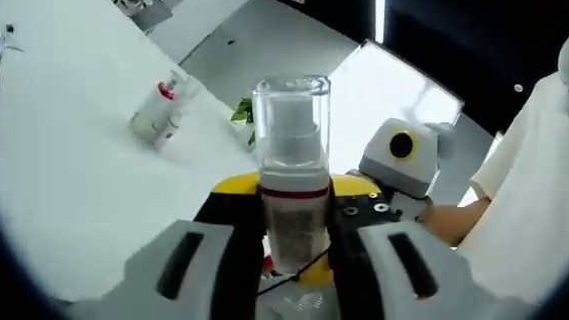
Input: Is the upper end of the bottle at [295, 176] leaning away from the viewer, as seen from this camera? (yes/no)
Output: No
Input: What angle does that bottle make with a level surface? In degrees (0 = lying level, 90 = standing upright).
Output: 42 deg
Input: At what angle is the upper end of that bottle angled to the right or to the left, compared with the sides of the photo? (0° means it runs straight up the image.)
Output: To the left by 2 deg
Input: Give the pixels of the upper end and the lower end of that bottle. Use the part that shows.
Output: [293, 76] and [298, 273]
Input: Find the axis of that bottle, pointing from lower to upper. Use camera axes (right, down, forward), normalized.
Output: [-0.03, -0.92, -0.38]
